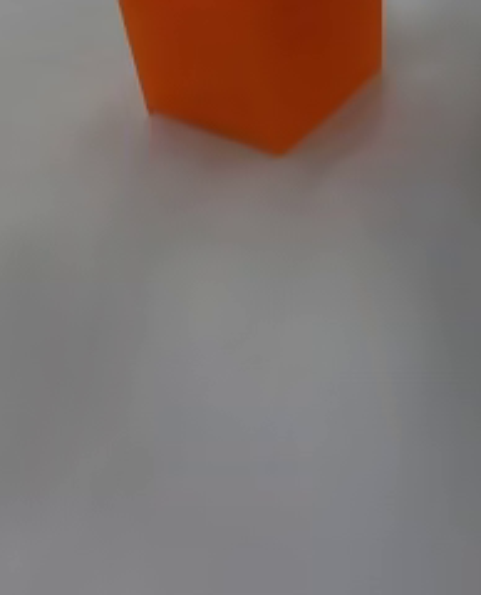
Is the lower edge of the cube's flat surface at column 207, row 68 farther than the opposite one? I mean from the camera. Yep
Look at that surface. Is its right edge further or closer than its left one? Closer
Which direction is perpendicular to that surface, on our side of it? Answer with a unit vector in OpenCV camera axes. [-0.58, 0.64, -0.50]
